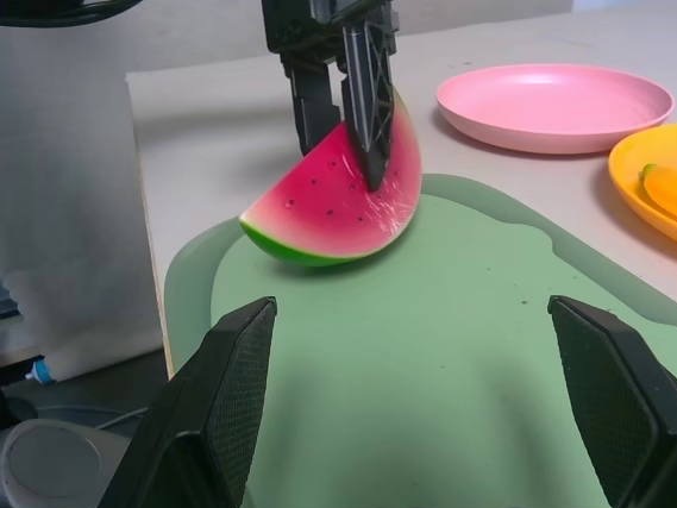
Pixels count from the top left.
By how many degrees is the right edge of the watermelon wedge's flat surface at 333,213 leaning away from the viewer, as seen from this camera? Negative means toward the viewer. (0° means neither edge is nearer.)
28
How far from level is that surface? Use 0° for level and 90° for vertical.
54 degrees.
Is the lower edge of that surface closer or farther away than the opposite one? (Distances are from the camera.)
Closer.
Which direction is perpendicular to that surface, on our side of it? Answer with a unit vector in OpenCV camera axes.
x=0.47, y=-0.16, z=-0.87
